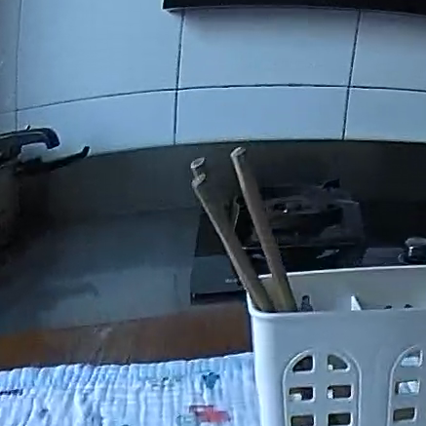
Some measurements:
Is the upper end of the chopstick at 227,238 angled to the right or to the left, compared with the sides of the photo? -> To the left.
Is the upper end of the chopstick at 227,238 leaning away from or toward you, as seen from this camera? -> Toward me.
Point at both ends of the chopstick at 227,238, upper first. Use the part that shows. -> 189,163 and 268,313
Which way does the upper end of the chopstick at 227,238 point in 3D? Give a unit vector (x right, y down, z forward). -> (-0.42, -0.75, -0.51)
